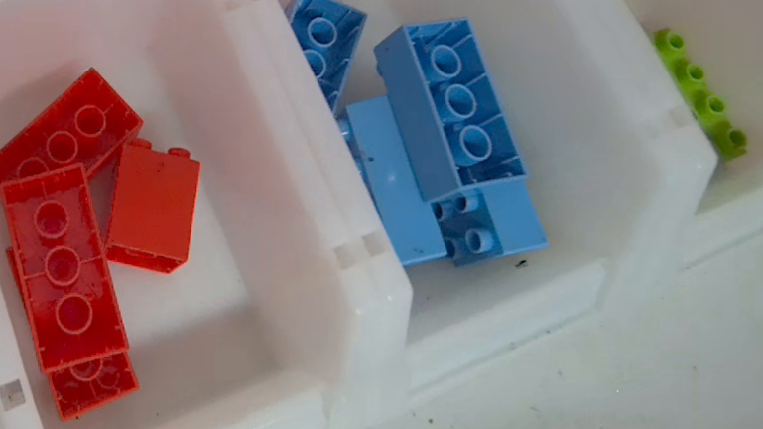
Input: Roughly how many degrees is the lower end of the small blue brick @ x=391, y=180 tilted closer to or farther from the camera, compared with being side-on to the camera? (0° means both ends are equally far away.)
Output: 7° closer
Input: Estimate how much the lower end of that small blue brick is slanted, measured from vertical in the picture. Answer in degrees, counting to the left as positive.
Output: -23
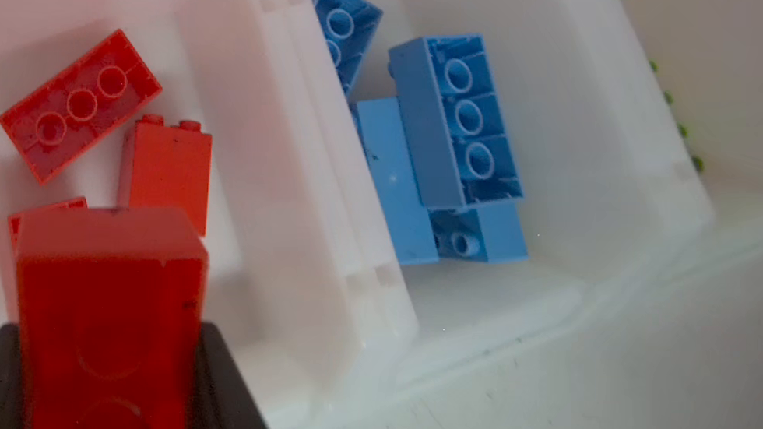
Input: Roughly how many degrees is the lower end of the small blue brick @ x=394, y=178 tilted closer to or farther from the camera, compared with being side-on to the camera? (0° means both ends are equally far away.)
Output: 3° farther
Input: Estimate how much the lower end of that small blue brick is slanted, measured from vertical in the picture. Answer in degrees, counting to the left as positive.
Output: -16
